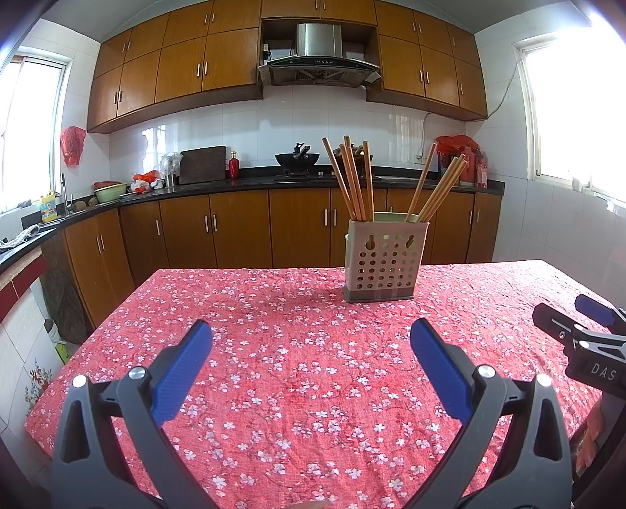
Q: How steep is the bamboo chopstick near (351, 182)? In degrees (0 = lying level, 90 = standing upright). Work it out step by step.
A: Ends: lower (359, 221); upper (341, 143)
Axis, upper to lower (right, down, forward): (0.27, 0.72, 0.63)
Up: (0.01, -0.93, -0.36)
Result: 64 degrees.
